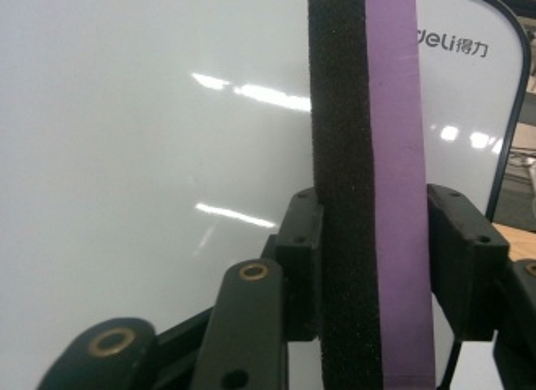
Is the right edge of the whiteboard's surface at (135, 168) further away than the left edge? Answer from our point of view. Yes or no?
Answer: no
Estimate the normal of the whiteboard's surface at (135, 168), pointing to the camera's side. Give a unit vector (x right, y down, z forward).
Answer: [-0.30, -0.06, -0.95]
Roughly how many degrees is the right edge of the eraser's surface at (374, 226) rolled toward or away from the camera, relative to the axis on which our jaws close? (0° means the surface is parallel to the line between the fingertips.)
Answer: toward the camera by 4 deg
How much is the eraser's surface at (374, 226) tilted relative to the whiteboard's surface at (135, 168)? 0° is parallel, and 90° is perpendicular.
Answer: 4 deg
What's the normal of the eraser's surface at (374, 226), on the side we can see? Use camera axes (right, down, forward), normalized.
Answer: [-0.27, 0.01, -0.96]
